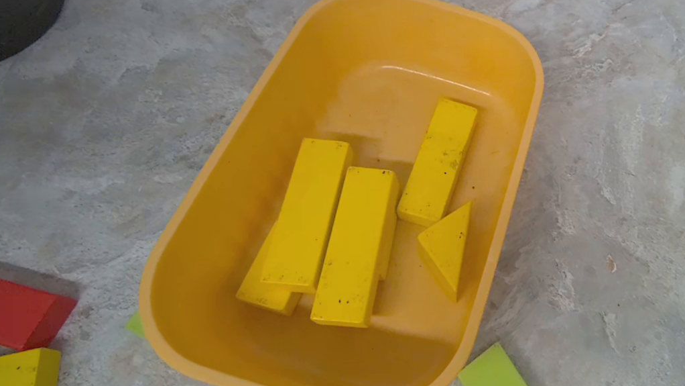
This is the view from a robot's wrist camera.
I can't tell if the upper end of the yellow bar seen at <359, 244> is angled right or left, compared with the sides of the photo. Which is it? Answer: right
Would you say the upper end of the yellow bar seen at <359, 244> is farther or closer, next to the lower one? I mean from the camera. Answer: farther
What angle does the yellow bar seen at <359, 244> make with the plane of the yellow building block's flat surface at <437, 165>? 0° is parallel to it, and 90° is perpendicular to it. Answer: 0°
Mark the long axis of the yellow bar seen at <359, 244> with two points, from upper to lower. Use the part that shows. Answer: <377, 167> and <339, 326>
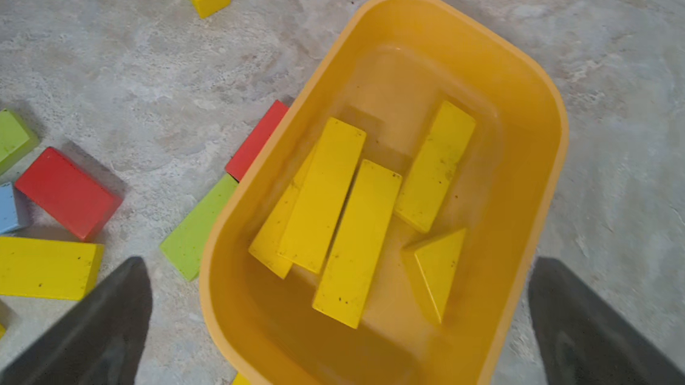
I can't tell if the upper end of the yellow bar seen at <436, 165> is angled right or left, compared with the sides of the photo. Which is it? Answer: right
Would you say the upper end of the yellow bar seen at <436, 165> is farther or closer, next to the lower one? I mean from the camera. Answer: farther
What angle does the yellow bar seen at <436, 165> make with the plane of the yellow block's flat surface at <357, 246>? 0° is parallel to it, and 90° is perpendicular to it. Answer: 1°
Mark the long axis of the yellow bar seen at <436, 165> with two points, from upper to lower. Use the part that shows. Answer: <460, 107> and <410, 225>
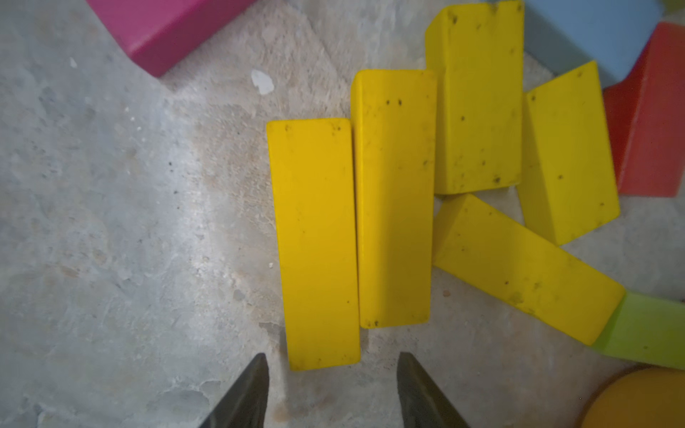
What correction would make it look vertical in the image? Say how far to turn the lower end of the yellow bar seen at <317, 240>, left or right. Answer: turn it left by 3°
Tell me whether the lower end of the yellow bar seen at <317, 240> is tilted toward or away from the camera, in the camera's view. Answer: away
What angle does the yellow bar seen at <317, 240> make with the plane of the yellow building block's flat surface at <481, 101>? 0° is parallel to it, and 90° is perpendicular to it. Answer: 0°
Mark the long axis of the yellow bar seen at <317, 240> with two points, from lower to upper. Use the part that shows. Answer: <325, 367> and <310, 119>
